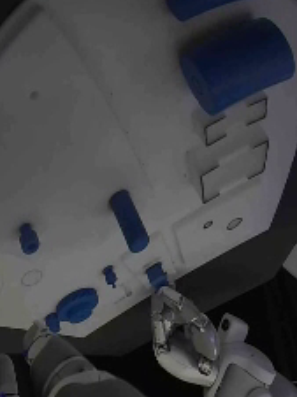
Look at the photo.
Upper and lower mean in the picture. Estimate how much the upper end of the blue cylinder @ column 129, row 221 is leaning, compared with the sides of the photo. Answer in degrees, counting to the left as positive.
25
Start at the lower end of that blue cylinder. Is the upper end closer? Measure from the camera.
no
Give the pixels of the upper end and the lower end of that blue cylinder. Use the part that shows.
column 116, row 193 and column 142, row 249
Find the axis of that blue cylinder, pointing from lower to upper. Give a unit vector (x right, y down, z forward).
[-0.46, -0.76, 0.46]
